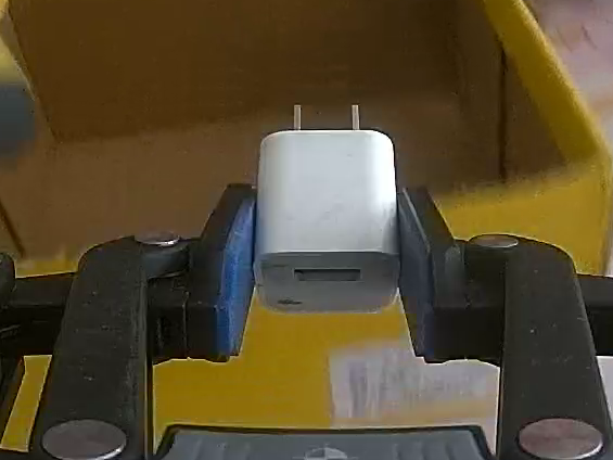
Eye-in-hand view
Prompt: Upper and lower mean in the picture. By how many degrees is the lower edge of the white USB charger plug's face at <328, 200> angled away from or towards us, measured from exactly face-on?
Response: 37° towards

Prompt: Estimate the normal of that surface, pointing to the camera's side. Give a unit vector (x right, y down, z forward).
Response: x=-0.01, y=-0.57, z=-0.82

